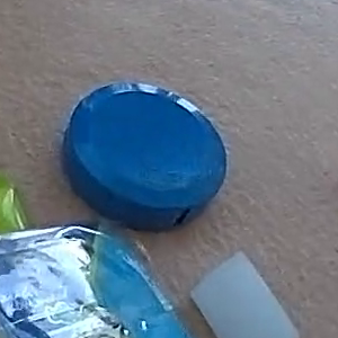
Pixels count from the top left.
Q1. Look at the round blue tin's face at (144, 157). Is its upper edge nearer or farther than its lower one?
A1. Farther.

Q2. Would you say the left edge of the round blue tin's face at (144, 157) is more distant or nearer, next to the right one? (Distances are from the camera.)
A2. Nearer.

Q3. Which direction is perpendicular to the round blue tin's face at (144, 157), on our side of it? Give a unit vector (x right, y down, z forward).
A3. (0.33, -0.59, -0.73)

